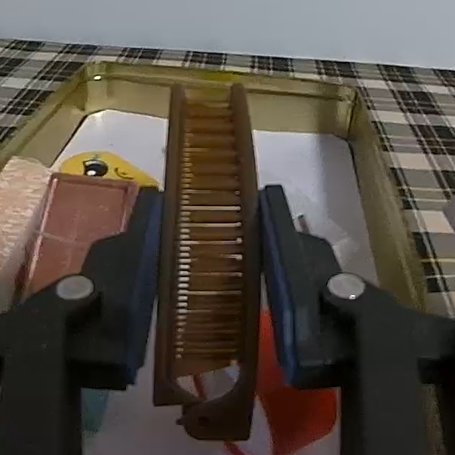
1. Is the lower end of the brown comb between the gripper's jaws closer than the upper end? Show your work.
Ends: lower (x=198, y=439); upper (x=211, y=84)
Axis, upper to lower (right, down, forward): [-0.01, 0.94, -0.35]
Result: Yes.
